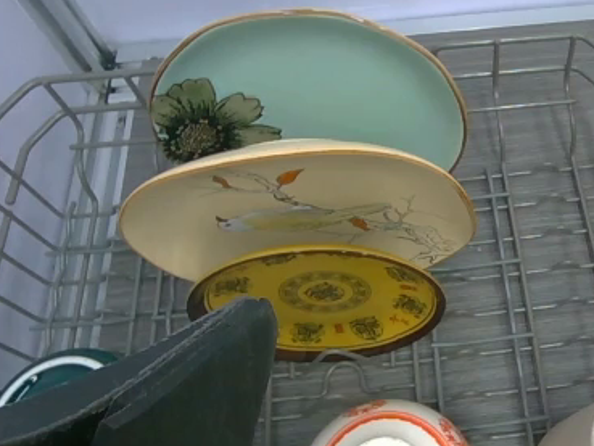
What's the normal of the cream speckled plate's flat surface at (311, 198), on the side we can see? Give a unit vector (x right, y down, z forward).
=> (0.02, 0.91, -0.42)
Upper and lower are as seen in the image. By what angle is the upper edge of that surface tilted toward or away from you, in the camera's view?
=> 63° toward me.
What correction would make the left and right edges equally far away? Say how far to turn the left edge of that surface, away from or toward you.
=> Turn it 3° away from me.
